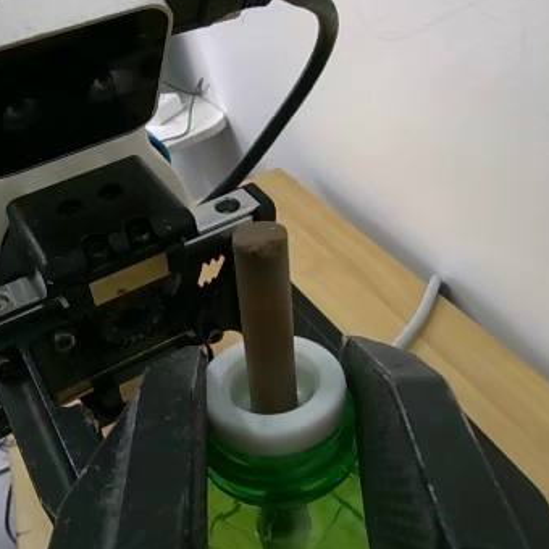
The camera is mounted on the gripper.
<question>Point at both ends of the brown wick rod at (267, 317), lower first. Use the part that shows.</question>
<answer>(275, 413) and (259, 222)</answer>
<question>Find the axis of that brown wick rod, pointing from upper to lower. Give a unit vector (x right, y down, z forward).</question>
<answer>(0.07, 0.90, 0.43)</answer>
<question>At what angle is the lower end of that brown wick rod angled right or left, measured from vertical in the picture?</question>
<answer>right by 5°</answer>
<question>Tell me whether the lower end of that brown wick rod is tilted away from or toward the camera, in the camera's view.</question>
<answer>away from the camera</answer>
